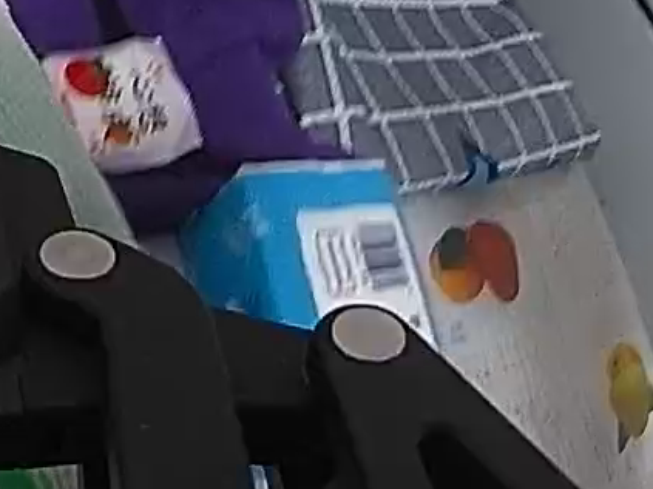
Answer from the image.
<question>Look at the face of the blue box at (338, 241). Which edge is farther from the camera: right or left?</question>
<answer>The right edge.</answer>
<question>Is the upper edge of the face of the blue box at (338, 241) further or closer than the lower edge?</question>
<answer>Further.</answer>
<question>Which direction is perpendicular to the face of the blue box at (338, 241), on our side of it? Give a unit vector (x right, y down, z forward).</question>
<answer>(0.64, -0.36, -0.68)</answer>
